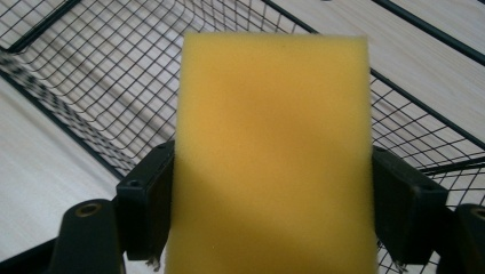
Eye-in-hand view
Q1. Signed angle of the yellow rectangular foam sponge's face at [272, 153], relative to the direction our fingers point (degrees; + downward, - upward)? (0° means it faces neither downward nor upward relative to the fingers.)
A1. -24

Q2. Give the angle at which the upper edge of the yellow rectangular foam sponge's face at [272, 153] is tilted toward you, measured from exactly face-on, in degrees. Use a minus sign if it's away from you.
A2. -3

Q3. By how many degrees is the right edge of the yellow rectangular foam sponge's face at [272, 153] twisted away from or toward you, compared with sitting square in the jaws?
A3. 0°

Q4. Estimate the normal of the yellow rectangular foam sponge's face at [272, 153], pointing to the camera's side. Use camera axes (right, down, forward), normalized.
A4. x=0.00, y=-0.11, z=-0.99

